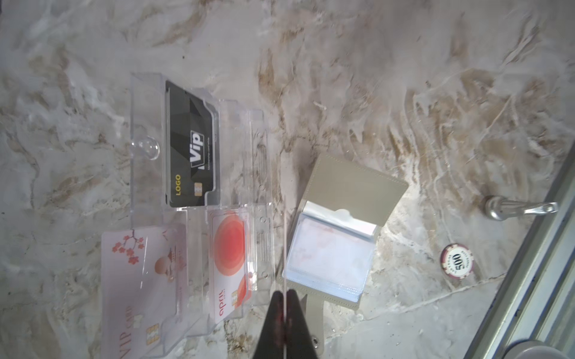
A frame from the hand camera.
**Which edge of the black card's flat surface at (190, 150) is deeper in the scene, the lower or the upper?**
The upper edge

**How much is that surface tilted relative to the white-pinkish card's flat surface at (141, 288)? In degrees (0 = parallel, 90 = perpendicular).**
7°

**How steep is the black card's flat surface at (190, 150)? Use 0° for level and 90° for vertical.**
63°

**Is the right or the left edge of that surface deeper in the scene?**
The right edge

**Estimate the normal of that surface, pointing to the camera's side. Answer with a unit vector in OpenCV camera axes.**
x=0.91, y=-0.08, z=-0.40

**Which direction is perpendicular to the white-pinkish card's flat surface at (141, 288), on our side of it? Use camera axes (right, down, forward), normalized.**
x=0.86, y=-0.08, z=-0.51

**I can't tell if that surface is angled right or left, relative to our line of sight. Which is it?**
Right

